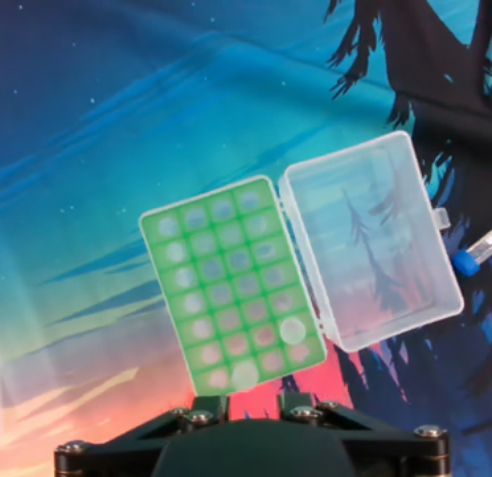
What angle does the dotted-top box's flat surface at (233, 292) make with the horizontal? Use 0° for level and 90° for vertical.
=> 2 degrees
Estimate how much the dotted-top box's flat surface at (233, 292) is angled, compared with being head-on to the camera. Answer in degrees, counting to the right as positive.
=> -2
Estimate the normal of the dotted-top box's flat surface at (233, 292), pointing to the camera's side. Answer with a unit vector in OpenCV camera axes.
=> [-0.02, 0.00, -1.00]
